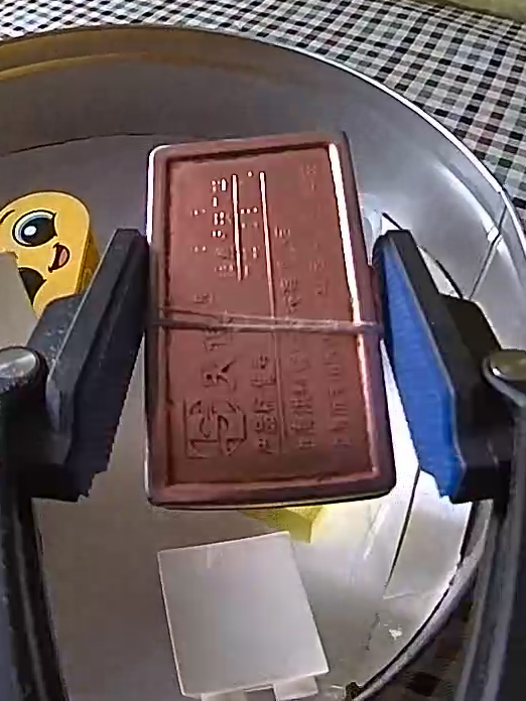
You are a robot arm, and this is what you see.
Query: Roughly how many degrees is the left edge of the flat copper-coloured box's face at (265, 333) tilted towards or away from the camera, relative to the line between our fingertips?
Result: 5° away from the camera
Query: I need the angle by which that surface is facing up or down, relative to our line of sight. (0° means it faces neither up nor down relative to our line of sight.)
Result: 15° up
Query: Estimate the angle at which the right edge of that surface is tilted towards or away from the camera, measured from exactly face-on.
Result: 4° towards the camera
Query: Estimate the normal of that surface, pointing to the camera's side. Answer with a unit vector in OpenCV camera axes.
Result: x=-0.08, y=-0.24, z=-0.97
